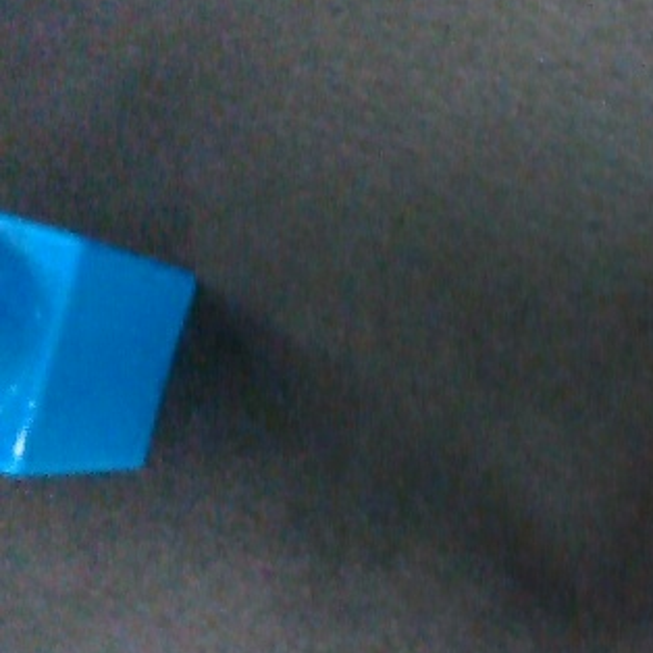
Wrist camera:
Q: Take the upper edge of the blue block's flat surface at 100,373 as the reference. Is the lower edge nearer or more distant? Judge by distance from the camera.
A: more distant
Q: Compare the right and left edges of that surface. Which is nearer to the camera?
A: left
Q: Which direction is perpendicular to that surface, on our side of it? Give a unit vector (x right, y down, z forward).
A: (0.92, 0.24, -0.30)
